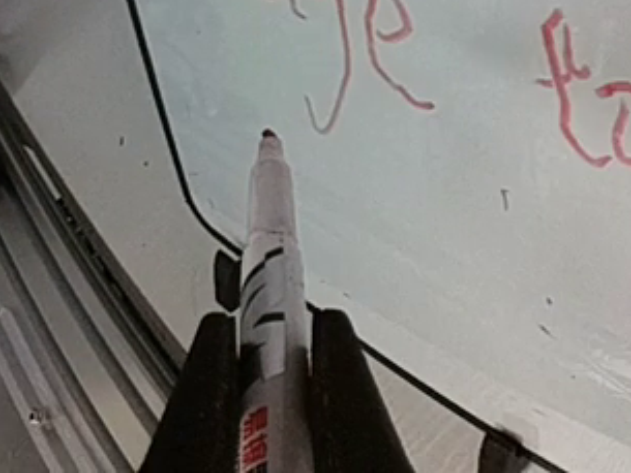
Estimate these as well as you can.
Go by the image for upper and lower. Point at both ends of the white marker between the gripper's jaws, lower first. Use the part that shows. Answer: (275,472) and (272,131)
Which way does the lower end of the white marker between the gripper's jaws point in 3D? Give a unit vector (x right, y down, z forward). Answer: x=0.06, y=0.62, z=-0.78
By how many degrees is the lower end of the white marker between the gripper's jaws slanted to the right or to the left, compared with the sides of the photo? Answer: To the right by 1°
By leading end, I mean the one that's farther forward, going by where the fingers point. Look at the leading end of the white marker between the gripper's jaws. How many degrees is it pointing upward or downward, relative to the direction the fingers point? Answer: Downward by 9°
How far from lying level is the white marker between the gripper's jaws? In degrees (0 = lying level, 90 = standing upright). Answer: 27°
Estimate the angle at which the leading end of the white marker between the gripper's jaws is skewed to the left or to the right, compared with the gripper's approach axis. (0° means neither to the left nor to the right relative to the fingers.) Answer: To the left by 1°
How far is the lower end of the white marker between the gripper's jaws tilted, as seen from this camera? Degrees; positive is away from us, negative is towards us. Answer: -50
